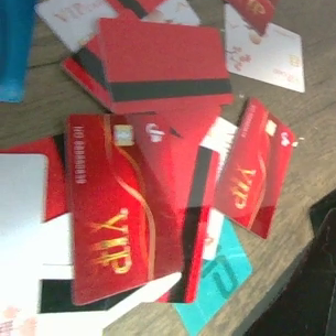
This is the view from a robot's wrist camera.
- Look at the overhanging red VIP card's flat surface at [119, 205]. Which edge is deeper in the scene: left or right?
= Right
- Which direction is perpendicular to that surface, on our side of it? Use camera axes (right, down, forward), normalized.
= [0.56, -0.14, -0.82]
